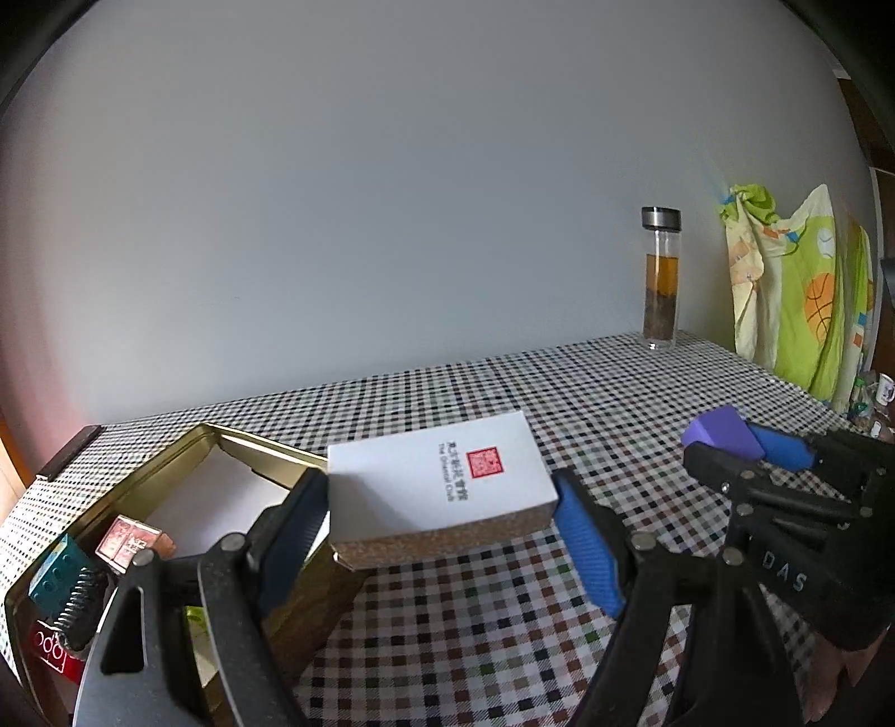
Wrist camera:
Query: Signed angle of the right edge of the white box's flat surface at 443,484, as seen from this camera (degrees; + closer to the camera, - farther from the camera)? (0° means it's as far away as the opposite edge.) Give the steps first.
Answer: Normal (right, down, forward): (-0.10, -0.72, -0.68)
Result: 7
